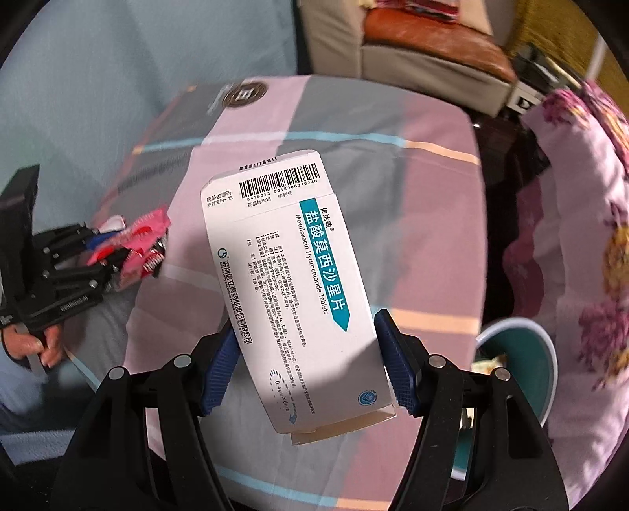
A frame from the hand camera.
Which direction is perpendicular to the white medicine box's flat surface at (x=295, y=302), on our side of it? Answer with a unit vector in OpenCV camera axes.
[0.02, -0.08, -1.00]

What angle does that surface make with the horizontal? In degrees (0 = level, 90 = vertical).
16°

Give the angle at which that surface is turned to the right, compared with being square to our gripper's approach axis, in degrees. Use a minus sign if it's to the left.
0

